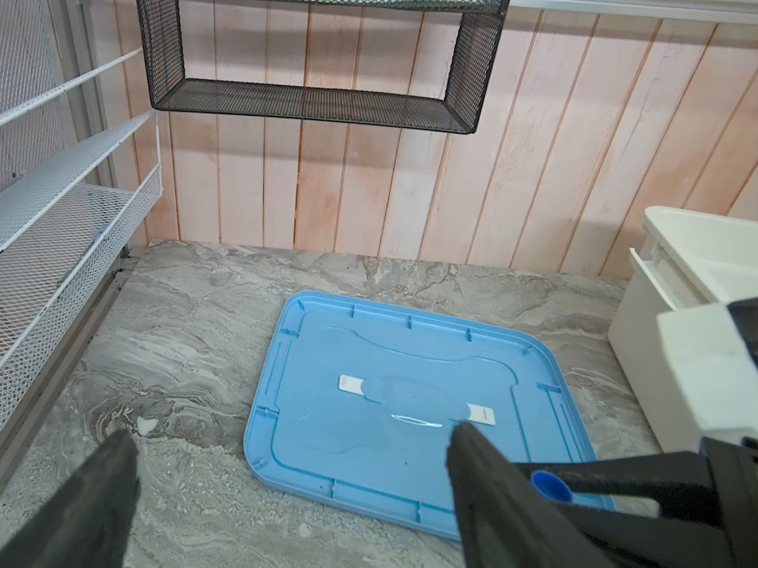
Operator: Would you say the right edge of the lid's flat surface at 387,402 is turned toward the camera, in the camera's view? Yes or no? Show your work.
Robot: Normal (right, down, forward): [0.17, -0.76, -0.62]
Result: No
